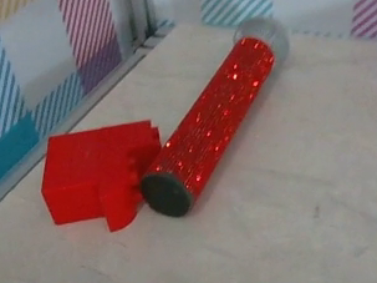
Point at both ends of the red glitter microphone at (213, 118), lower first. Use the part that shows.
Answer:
(156, 211) and (274, 20)
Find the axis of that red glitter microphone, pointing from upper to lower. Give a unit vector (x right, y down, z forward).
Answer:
(-0.40, 0.61, -0.69)
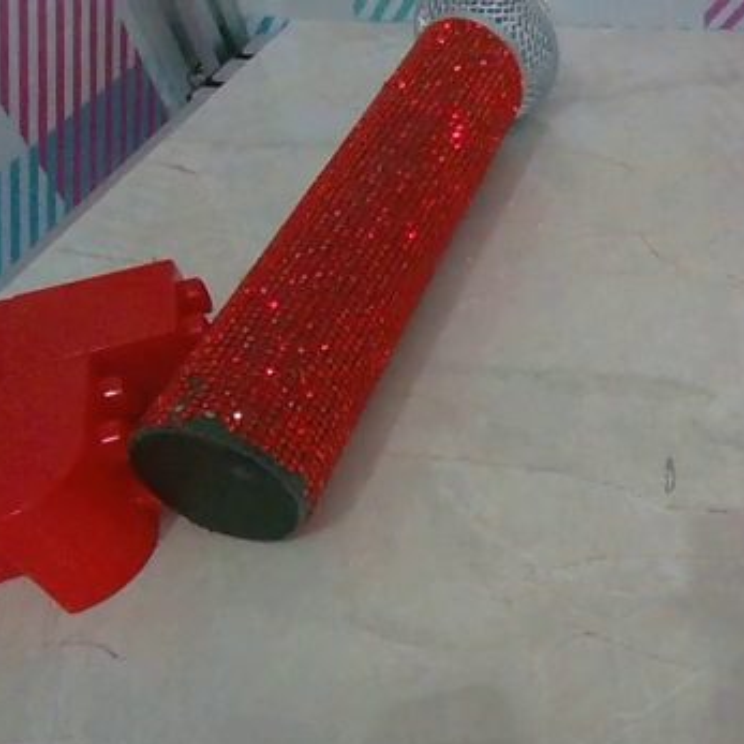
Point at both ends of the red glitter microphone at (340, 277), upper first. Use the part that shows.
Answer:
(488, 25) and (197, 524)
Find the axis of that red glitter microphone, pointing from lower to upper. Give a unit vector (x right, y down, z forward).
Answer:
(0.35, -0.70, 0.62)
